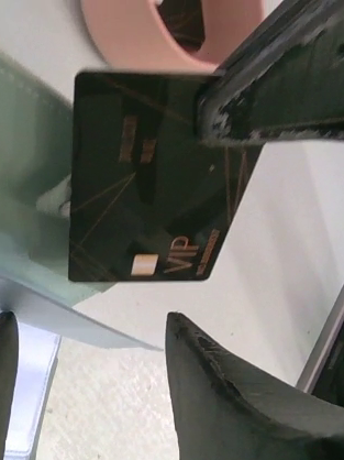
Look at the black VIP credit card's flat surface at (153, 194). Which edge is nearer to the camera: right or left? the left edge
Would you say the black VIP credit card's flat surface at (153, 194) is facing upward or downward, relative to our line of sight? downward
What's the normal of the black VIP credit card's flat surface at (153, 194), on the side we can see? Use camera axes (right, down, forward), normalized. (0.18, 0.71, -0.68)
